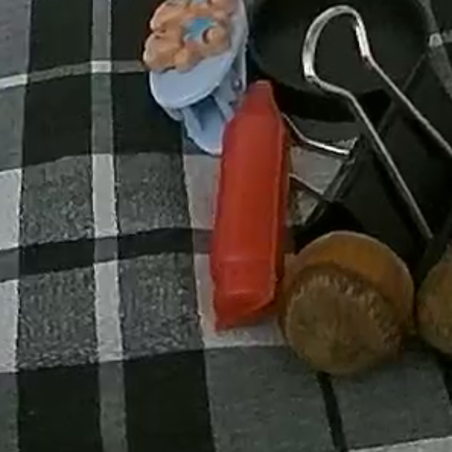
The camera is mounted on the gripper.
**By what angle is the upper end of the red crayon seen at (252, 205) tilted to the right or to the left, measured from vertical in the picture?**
Right by 4°

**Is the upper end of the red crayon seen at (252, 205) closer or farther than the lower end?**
Farther

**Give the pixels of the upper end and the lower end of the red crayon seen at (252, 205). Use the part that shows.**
(260, 80) and (243, 329)

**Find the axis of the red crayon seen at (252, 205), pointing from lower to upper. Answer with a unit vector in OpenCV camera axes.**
(0.07, -0.83, 0.56)

